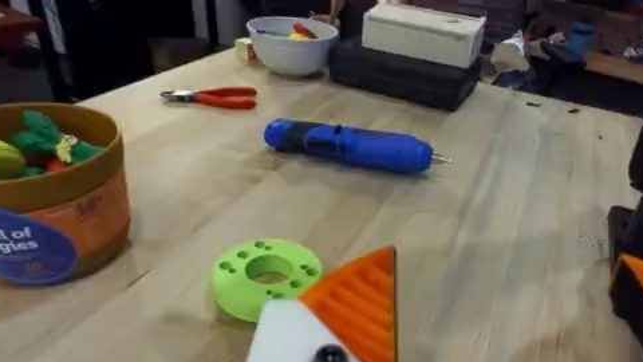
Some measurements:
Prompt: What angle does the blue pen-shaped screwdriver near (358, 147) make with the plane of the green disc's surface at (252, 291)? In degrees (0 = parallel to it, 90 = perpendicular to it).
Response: 2 deg

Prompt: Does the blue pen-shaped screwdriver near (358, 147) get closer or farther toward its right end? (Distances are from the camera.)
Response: closer

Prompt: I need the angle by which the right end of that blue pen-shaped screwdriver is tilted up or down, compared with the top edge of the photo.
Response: down by 9 deg

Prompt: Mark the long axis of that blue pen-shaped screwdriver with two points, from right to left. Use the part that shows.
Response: (449, 162) and (264, 132)

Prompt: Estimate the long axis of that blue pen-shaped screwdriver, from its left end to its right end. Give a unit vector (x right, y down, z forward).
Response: x=0.95, y=0.16, z=-0.28

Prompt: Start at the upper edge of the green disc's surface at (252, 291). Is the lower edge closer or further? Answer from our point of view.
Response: closer

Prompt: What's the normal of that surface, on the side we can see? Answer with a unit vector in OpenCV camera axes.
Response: x=0.03, y=-0.87, z=-0.49

